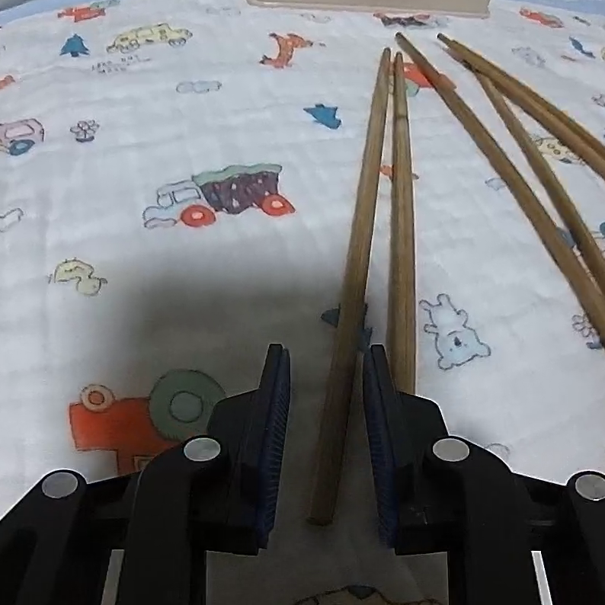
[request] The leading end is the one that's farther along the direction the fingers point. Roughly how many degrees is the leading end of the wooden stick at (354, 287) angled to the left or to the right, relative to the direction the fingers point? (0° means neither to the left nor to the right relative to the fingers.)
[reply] 11 degrees right.
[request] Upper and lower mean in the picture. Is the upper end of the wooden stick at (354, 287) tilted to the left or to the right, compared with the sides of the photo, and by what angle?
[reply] 8 degrees right.
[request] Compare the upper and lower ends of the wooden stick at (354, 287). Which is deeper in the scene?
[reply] Upper.
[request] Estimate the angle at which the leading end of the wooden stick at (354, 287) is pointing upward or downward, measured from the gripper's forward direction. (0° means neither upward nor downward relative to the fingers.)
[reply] 35 degrees up.
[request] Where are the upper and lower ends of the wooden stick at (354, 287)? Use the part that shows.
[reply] (384, 48) and (318, 523)
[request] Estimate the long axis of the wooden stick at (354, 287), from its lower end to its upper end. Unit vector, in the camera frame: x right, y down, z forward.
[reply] [0.18, -0.83, 0.52]
